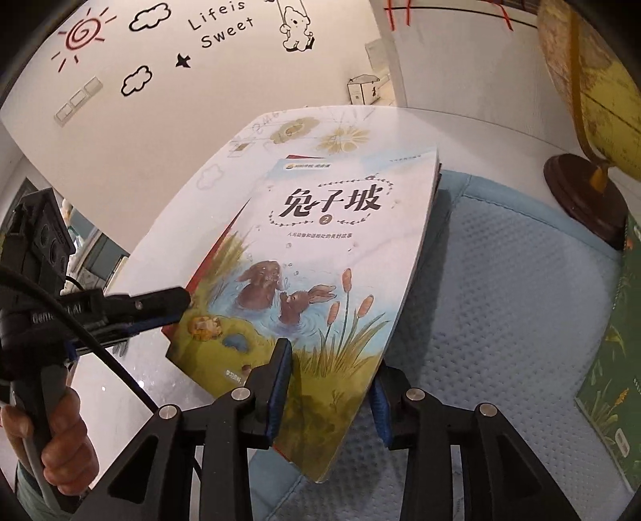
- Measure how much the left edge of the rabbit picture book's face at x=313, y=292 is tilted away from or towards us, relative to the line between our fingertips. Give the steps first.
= Normal (right, down, forward): x=-0.37, y=-0.59, z=-0.72
Line between the fingertips: x=1.00, y=0.00, z=-0.01
Result: Away from us by 22 deg.
